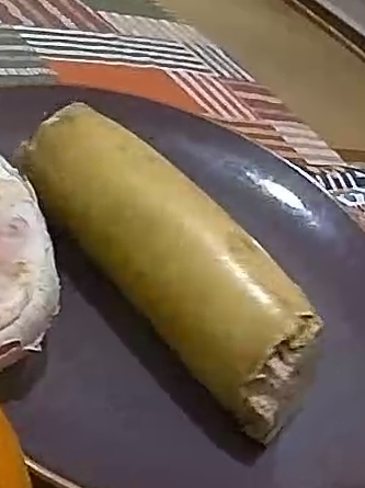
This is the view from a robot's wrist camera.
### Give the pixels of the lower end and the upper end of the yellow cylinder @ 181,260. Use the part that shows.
304,410 and 44,122

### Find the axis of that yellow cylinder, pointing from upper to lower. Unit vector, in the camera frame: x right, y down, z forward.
[0.63, 0.64, -0.44]

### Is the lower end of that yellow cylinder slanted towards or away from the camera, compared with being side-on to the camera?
towards

